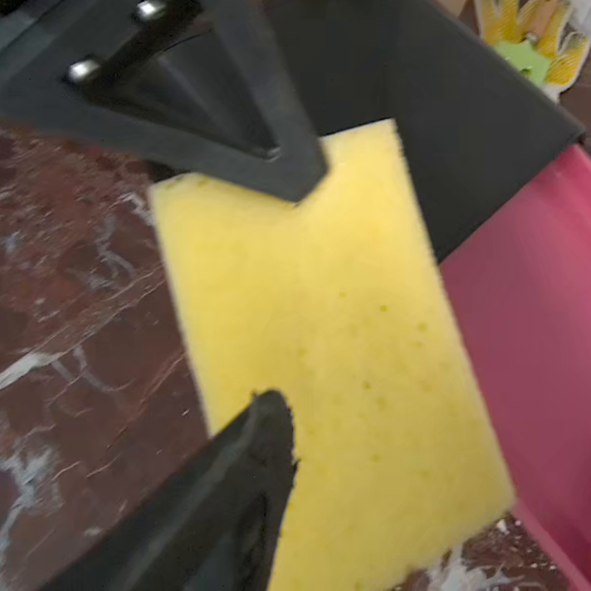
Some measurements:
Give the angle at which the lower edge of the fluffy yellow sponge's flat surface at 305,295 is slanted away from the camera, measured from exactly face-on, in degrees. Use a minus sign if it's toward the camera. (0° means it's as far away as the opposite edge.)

-6

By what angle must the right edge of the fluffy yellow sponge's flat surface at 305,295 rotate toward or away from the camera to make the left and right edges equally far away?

Turn it 5° away from the camera

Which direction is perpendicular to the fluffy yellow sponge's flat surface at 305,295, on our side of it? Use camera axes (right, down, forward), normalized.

x=-0.10, y=-0.10, z=-0.99

